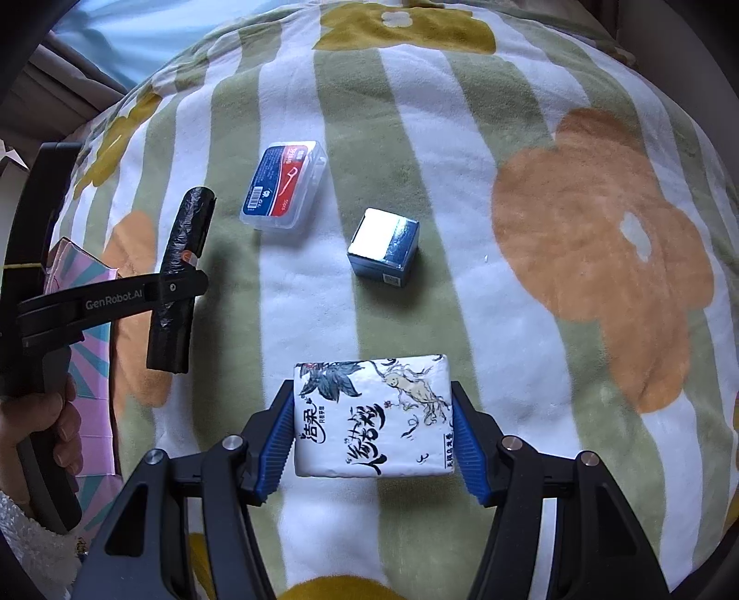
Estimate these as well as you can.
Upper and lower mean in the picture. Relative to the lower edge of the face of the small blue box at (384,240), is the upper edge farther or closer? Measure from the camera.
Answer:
farther
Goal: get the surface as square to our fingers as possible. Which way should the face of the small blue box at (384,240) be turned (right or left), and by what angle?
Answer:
turn it right by 7 deg
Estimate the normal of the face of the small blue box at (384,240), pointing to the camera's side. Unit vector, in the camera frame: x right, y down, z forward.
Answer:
x=-0.11, y=-0.27, z=-0.96
